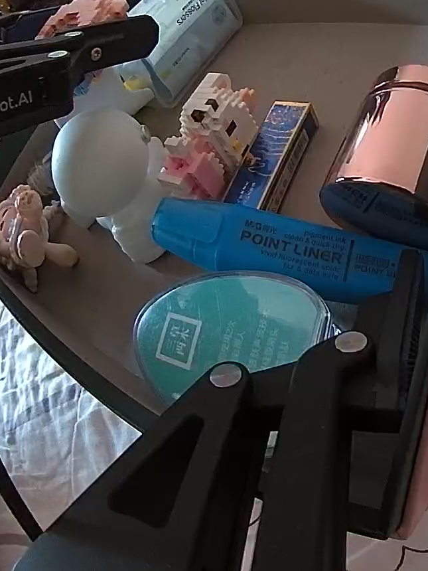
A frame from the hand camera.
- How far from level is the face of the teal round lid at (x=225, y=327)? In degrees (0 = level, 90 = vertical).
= 4 degrees
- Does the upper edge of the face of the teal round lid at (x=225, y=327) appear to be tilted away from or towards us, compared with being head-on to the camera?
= Away
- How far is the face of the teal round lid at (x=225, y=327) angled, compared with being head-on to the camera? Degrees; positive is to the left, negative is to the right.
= 35
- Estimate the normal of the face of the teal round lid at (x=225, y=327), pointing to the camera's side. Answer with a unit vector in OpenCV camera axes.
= [-0.56, -0.37, -0.74]
